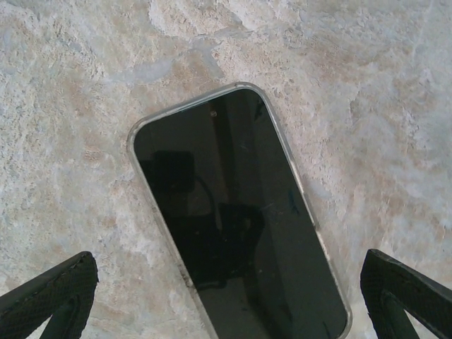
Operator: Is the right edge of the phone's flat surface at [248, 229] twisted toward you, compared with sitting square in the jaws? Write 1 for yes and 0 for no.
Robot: 0
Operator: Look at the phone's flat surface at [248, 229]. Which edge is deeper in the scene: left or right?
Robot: Right.
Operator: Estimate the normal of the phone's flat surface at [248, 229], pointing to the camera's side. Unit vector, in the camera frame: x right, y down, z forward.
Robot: x=0.22, y=-0.02, z=-0.98
